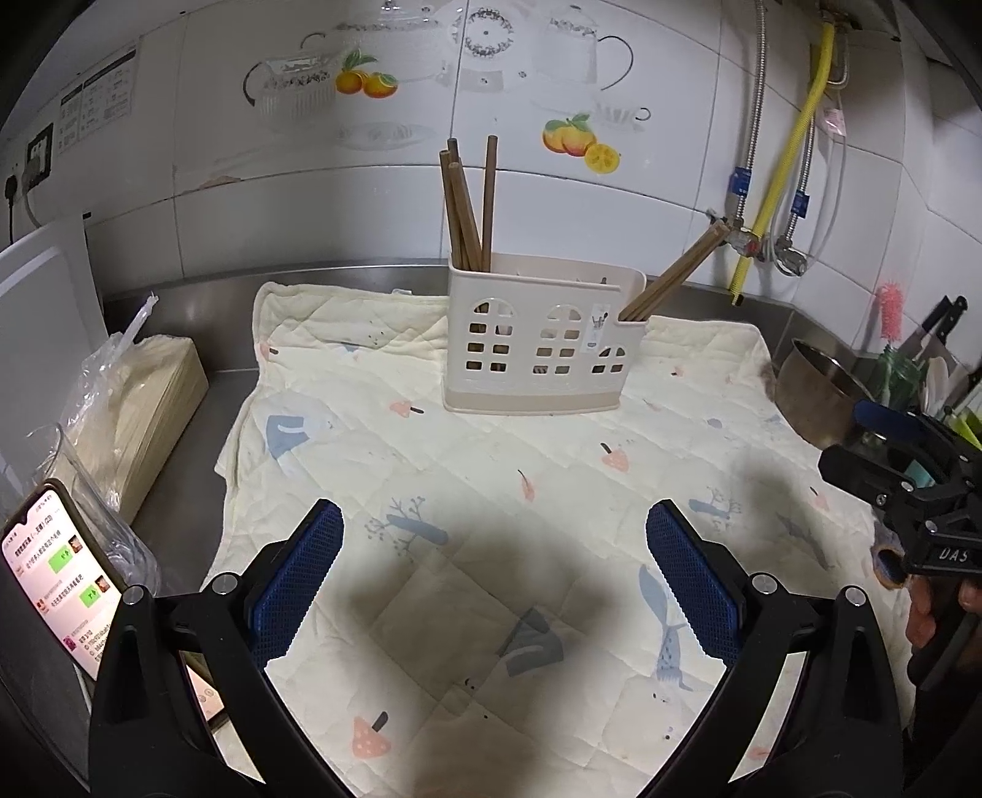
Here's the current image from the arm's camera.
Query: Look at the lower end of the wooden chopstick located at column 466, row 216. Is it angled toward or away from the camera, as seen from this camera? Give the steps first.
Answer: Ends: lower column 478, row 270; upper column 454, row 162
Axis, upper to lower (right, down, forward): (0.13, 0.46, 0.88)
Result: Away from the camera
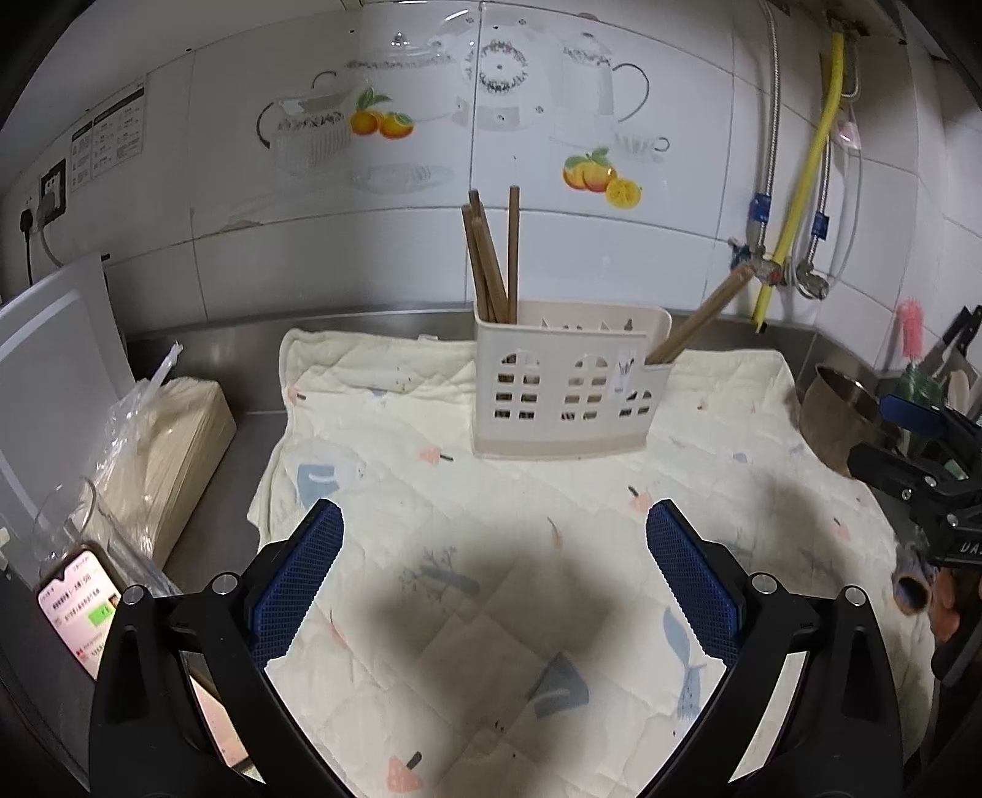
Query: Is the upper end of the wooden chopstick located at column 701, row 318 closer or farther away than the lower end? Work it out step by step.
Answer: Ends: upper column 750, row 266; lower column 649, row 369
Axis, lower to upper (right, down, forward): (0.28, -0.48, -0.83)
Result: Closer
